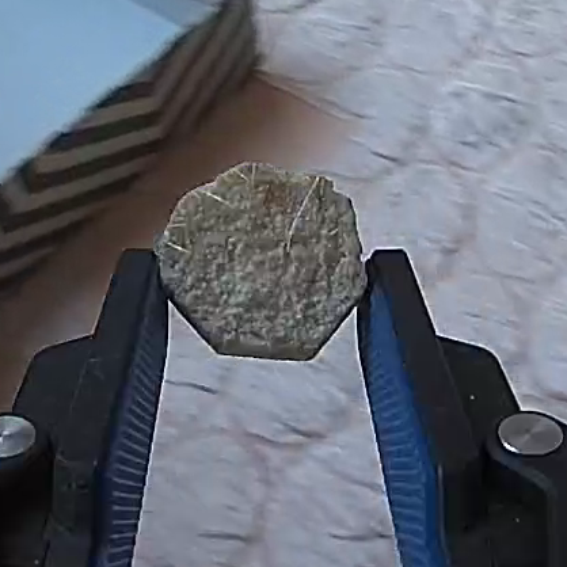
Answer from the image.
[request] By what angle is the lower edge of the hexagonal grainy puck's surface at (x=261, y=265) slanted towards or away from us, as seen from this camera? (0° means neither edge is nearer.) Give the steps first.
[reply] Normal (right, down, forward): x=-0.06, y=-0.12, z=-0.99
Result: 8° towards us
